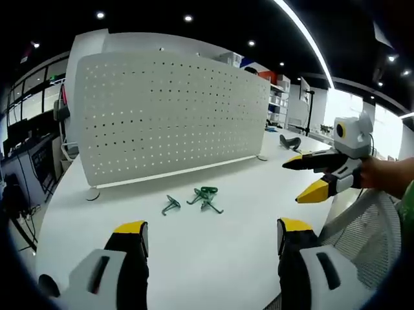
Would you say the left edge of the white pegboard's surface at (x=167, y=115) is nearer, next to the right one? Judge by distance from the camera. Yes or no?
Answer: Yes
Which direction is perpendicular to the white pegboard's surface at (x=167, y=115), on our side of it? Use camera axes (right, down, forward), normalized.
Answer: x=0.52, y=0.35, z=-0.78
